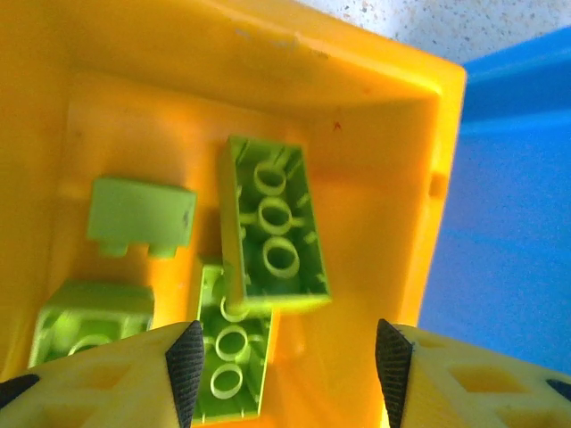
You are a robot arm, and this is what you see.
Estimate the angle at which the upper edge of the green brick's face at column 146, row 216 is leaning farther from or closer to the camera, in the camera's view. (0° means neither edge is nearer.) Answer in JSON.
{"direction": "closer", "degrees": 3}
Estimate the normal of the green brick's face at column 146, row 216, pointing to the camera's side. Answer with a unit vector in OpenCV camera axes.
(0.44, 0.05, -0.90)
